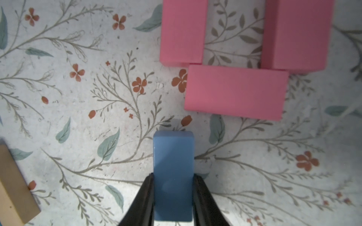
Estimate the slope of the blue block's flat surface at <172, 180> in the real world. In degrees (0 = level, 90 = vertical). 5 deg
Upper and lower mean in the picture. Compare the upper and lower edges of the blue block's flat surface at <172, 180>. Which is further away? lower
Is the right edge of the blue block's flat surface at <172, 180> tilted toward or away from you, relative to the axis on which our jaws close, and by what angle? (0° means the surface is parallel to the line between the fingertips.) 2 deg toward
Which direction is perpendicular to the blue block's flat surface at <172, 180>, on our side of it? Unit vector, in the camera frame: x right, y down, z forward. (0.00, 0.09, -1.00)
